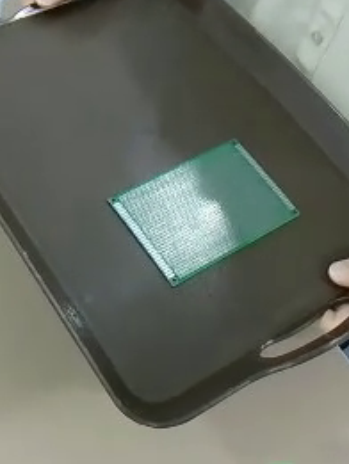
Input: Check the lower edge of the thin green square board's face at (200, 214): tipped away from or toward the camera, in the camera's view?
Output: Toward the camera
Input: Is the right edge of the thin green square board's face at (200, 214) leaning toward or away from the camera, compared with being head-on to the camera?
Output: Away from the camera
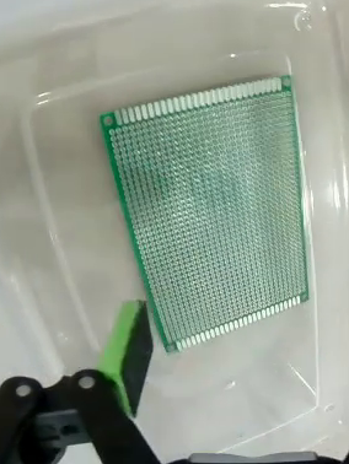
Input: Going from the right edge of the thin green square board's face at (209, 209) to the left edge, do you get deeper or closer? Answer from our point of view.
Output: Closer
